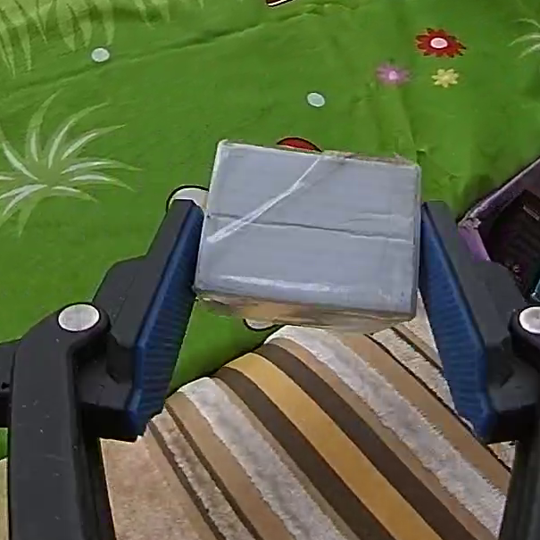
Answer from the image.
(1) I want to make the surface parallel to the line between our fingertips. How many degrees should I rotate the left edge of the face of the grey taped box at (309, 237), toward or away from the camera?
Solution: turn it away from the camera by 4 deg
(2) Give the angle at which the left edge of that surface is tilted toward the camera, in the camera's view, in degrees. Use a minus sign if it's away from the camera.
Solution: 5
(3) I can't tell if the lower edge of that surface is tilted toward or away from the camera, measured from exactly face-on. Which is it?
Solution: toward the camera
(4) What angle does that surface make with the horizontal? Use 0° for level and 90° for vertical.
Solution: 12 deg
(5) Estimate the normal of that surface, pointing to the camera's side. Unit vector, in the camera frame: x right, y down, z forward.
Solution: (0.02, -0.20, -0.98)
